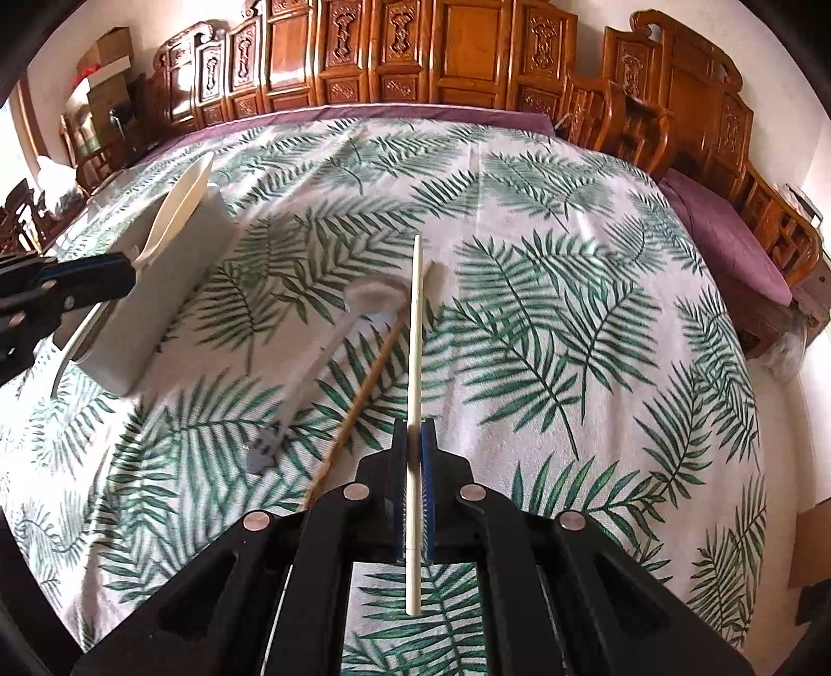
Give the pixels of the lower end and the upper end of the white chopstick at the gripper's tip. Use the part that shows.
(412, 615) and (417, 235)
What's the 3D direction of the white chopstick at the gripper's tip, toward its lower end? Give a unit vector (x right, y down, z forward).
(-0.01, 0.83, -0.56)
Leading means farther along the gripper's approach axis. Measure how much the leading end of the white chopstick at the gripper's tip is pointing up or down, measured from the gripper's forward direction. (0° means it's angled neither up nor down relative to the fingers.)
43 degrees up
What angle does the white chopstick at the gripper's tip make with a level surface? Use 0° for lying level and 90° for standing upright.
0 degrees
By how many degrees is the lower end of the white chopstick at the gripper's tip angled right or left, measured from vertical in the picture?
1 degree left
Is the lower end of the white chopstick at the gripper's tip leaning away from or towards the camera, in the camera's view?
towards
